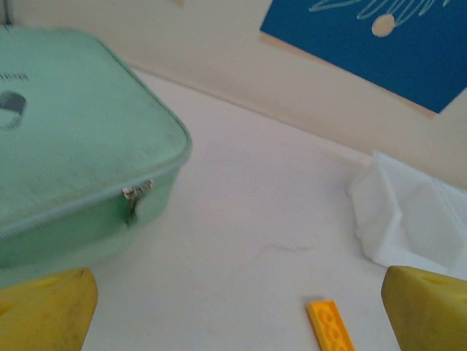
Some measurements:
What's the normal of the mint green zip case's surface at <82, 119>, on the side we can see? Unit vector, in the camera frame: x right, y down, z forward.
[0.36, -0.65, -0.67]
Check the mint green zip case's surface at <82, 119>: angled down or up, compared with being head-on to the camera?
Up
